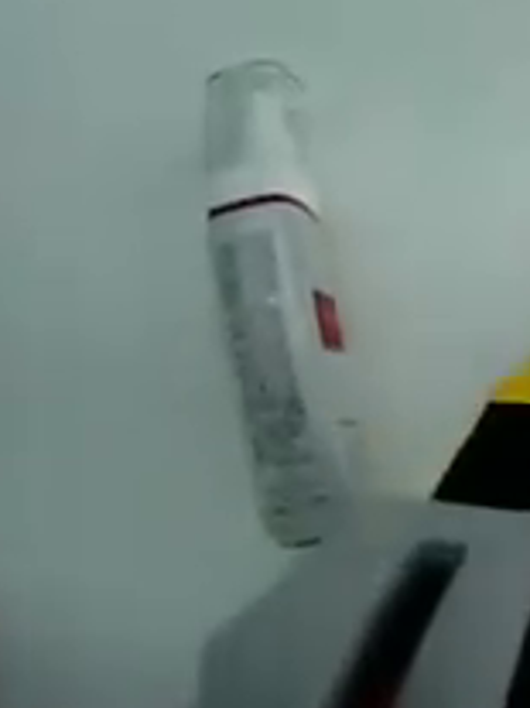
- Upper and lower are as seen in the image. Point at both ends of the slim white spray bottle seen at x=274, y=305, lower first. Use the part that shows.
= x=334, y=542 and x=256, y=62
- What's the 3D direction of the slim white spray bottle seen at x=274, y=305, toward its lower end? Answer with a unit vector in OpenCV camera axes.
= x=0.12, y=0.98, z=-0.18
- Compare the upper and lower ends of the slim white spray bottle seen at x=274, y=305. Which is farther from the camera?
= the upper end
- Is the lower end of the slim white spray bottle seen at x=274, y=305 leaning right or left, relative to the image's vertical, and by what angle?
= 9° right
